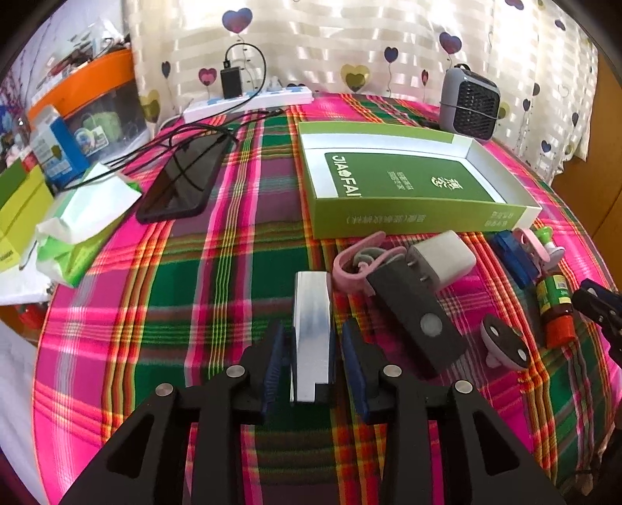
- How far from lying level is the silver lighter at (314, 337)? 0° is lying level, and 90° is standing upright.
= 5°
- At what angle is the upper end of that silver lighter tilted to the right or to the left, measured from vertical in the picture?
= to the right by 1°
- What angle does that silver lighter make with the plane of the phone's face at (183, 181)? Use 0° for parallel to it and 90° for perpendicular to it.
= 4°
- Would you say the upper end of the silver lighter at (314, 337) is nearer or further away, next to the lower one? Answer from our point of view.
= further away
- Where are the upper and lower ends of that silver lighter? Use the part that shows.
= (315, 271) and (312, 403)
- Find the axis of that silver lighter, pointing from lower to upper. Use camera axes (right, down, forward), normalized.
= x=0.02, y=-0.83, z=0.56
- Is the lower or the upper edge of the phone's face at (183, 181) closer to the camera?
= the lower edge
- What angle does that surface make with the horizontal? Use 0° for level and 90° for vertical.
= 1°
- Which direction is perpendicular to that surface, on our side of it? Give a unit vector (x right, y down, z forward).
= x=0.01, y=-0.62, z=-0.78
